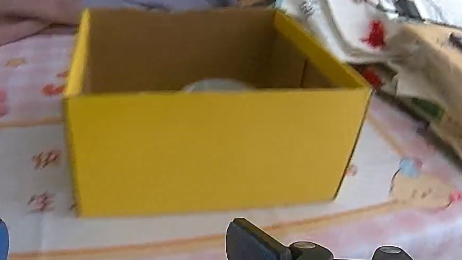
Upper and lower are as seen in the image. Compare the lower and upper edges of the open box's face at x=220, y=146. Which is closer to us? the upper edge
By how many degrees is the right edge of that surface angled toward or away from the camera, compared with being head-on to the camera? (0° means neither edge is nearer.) 17 degrees away from the camera
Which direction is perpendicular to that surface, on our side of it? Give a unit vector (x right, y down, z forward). (0.25, 0.57, -0.78)
